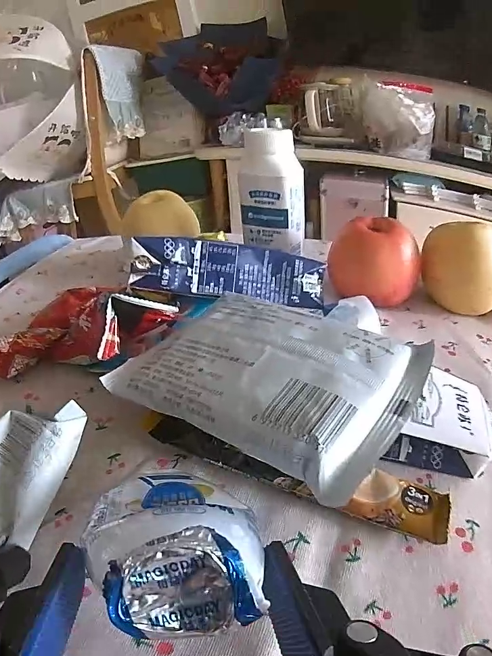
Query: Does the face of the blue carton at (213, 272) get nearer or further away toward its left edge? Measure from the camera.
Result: Nearer
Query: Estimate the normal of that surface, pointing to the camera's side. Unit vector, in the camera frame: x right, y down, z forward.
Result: x=0.27, y=0.08, z=-0.96
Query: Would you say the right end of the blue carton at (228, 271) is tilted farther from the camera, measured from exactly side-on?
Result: Yes
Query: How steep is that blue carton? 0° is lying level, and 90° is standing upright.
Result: 15 degrees
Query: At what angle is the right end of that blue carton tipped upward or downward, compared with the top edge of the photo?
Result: Down by 6 degrees
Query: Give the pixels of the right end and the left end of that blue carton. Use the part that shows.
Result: (326, 286) and (129, 264)
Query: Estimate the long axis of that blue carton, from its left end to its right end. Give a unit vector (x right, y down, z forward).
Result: x=0.96, y=0.09, z=0.26
